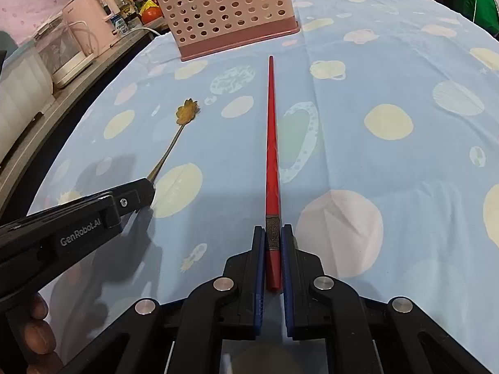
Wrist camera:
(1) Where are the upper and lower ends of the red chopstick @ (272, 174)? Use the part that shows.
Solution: (270, 55) and (274, 292)
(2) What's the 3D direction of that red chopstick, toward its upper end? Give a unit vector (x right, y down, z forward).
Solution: x=0.05, y=-0.78, z=0.62
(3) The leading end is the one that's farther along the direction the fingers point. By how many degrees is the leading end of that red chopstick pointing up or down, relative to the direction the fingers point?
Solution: up by 33°
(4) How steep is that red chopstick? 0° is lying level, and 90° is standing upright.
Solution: 2°
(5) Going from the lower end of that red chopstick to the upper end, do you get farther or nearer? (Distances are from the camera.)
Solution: farther
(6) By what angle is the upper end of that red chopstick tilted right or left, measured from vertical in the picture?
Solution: left by 1°
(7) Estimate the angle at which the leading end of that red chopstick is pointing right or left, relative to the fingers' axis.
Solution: left by 1°
